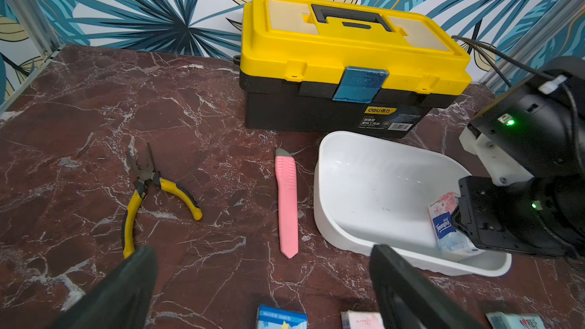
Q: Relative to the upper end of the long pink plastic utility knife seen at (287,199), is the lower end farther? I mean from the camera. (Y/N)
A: N
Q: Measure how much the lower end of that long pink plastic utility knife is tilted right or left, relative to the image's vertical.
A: Right by 3 deg.
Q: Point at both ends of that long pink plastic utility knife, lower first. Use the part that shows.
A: (290,258) and (284,148)
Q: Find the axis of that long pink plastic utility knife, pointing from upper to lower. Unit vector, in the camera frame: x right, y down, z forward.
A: x=0.06, y=0.87, z=-0.48
